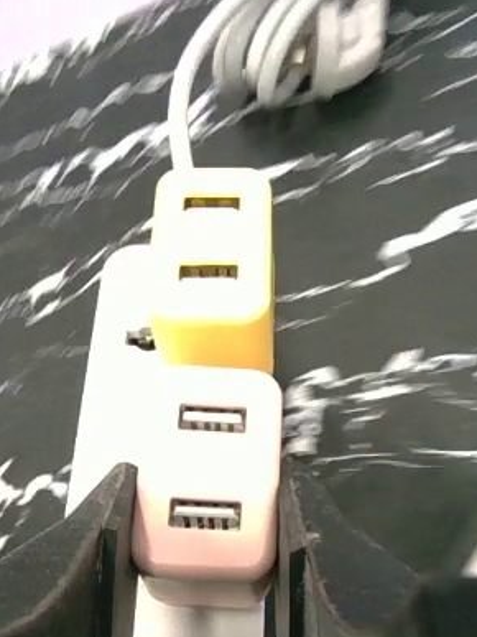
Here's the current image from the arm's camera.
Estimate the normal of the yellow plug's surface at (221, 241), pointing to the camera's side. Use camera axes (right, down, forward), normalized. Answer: x=-0.09, y=-0.43, z=-0.90
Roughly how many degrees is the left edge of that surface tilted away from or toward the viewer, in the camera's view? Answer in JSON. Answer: {"direction": "away", "degrees": 8}
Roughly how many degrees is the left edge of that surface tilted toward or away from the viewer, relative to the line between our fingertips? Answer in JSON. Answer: {"direction": "away", "degrees": 5}
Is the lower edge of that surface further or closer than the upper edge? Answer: Closer
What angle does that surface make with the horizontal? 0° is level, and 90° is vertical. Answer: 15°
